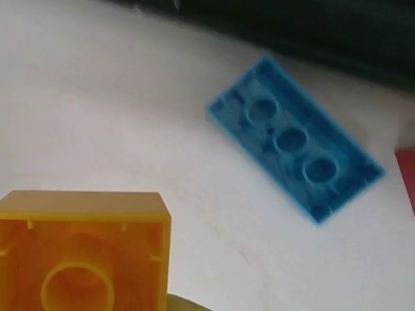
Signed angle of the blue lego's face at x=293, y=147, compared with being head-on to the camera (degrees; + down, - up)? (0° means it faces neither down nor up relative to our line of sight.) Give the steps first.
Normal (right, down, forward): [0.02, 0.00, -1.00]
Result: -1
